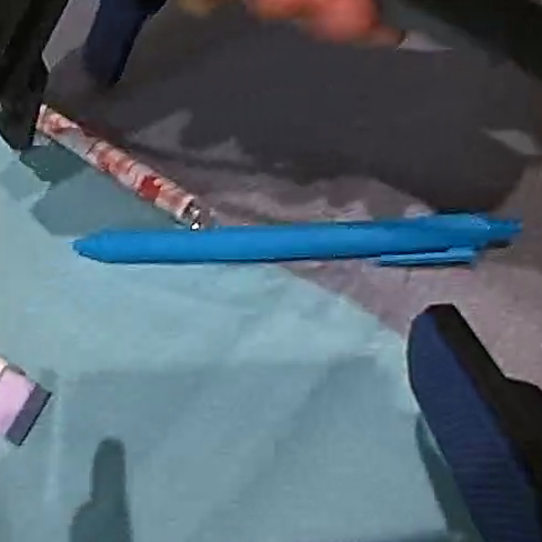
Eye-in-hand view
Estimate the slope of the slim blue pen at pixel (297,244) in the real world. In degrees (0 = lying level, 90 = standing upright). 1°.
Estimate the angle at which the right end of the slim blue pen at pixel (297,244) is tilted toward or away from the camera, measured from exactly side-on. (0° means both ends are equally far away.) 13° toward the camera.
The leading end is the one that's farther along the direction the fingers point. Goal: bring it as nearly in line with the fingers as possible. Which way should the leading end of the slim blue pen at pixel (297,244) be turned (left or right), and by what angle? Turn it 70° right.
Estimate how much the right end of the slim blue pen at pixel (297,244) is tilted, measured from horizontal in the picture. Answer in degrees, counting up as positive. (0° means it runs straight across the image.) 2
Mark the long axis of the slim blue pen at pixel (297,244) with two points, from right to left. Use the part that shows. (519,234) and (74,246)
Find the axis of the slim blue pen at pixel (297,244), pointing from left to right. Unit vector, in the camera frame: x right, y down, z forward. x=0.97, y=-0.01, z=-0.25
